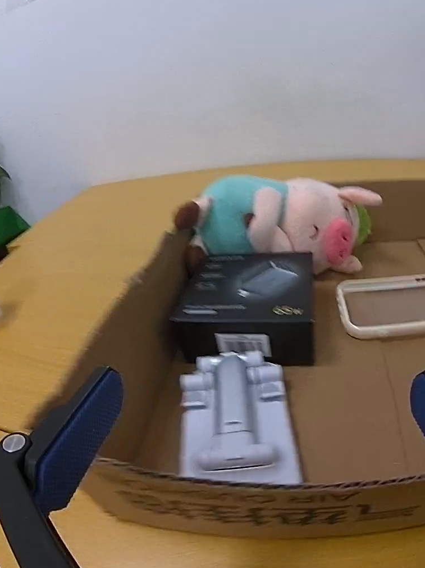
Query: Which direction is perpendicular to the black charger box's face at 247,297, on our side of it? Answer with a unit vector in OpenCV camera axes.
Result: x=-0.18, y=-0.82, z=-0.54
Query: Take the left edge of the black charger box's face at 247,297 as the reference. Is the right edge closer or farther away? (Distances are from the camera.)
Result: Closer.
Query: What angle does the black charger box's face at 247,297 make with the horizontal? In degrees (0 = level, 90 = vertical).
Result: 1 deg.
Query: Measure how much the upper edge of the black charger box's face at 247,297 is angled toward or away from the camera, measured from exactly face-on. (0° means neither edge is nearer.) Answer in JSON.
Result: {"direction": "away", "degrees": 54}
